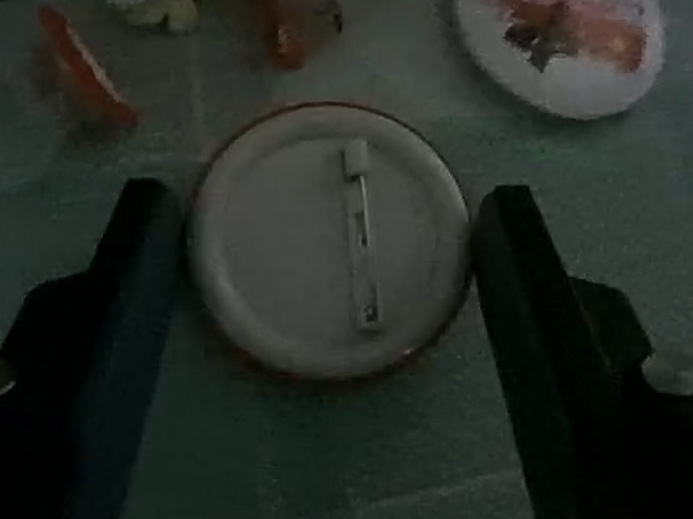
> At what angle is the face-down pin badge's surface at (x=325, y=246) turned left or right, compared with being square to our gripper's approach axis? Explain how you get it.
Normal (right, down, forward): [0.09, -0.18, -0.98]
Fingers: [-0.04, -0.54, 0.84]
Result: 4 degrees right.
